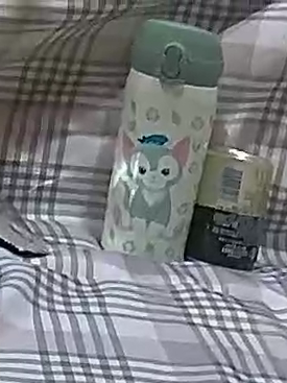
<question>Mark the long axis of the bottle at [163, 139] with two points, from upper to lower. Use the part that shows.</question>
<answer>[184, 24] and [139, 256]</answer>
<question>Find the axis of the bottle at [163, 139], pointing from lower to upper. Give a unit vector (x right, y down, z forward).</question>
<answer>[0.20, -0.93, -0.31]</answer>
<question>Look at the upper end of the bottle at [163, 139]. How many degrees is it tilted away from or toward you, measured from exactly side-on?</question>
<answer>Toward by 14 degrees</answer>
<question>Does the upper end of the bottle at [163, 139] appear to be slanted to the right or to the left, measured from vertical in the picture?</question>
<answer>Right</answer>
